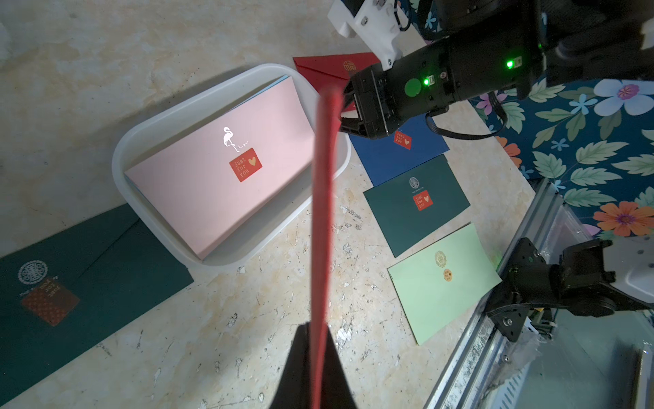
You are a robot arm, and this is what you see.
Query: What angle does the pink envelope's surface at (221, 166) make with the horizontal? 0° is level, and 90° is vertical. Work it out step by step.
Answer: Normal (right, down, forward): [0.66, 0.15, -0.74]
Up: [0.38, -0.30, -0.88]
Result: 32 deg
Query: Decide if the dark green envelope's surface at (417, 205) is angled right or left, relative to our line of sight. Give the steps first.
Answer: Normal (right, down, forward): [0.38, -0.29, -0.88]
Result: right
